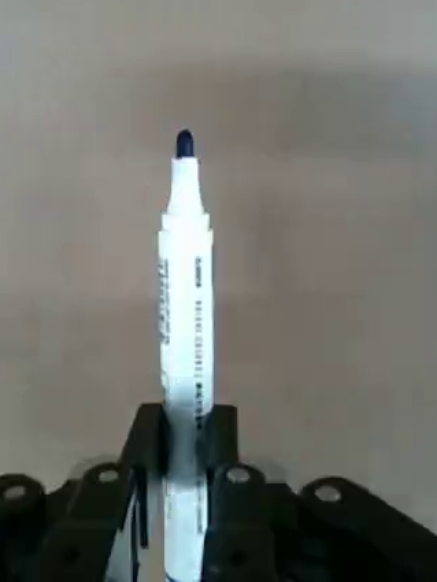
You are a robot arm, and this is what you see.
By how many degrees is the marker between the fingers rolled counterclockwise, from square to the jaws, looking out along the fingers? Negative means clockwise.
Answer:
-1
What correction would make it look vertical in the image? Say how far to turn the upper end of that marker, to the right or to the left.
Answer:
0 deg
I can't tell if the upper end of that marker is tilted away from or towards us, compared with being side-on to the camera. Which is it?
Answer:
towards us
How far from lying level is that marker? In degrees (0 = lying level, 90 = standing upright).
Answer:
13 deg
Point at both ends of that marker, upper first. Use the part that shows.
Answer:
(188, 130) and (186, 581)
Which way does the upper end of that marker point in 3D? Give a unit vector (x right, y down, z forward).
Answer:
(0.01, -0.99, -0.16)
